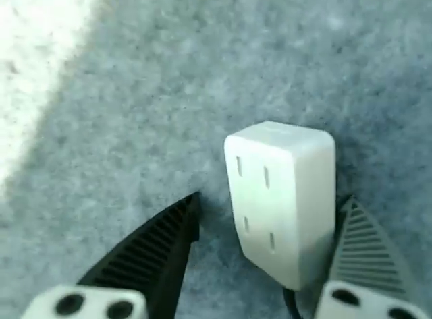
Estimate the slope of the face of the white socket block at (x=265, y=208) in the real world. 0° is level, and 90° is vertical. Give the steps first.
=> Normal (right, down, forward): (-0.77, 0.33, -0.55)
Up: (-0.06, 0.37, -0.93)
Result: 47 degrees
